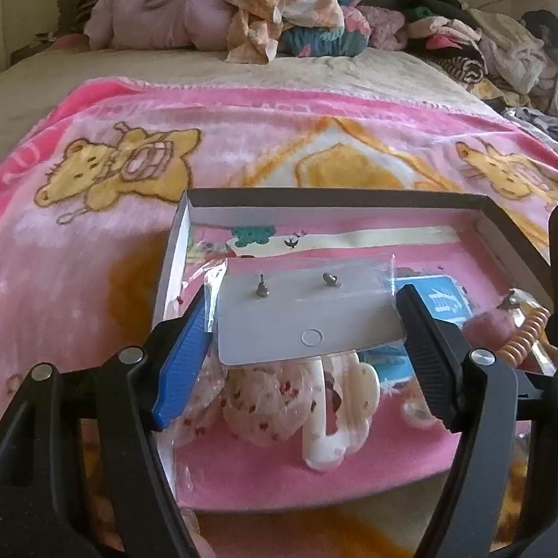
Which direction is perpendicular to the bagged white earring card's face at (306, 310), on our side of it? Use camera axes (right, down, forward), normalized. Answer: [-0.06, -0.63, -0.77]
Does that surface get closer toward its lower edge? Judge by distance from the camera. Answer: Yep.
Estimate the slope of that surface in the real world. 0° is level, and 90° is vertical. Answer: 7°.
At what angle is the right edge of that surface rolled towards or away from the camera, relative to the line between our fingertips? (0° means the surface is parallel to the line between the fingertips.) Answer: Towards by 1°.
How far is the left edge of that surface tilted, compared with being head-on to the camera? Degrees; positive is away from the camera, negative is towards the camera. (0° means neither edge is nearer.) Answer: 0
